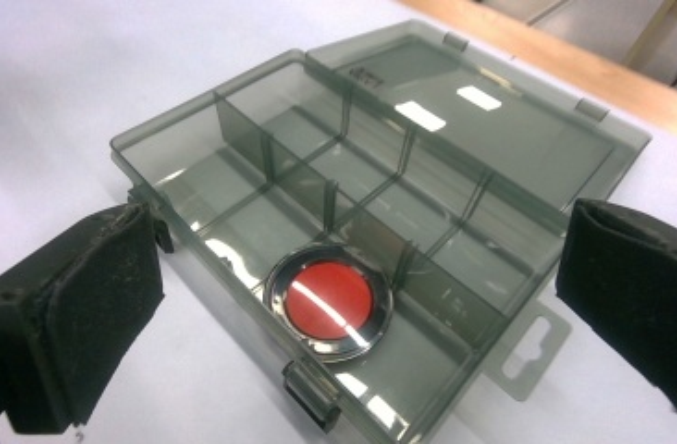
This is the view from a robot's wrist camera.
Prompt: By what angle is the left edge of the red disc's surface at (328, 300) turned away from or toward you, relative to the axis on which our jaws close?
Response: 0°

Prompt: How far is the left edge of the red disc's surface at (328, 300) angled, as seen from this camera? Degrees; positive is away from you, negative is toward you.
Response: -1

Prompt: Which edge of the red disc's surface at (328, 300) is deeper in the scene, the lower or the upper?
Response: upper

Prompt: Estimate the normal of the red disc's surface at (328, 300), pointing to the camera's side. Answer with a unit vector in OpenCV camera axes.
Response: x=0.03, y=-0.59, z=-0.81

